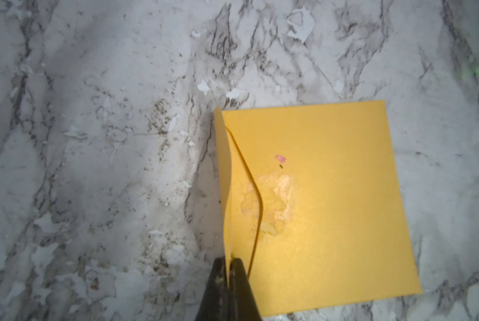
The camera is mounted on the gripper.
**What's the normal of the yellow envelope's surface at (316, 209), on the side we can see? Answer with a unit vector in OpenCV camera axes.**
x=0.18, y=-0.16, z=-0.97

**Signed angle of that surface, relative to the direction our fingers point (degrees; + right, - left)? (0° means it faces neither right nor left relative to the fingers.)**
7

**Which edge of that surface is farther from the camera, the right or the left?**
The right edge

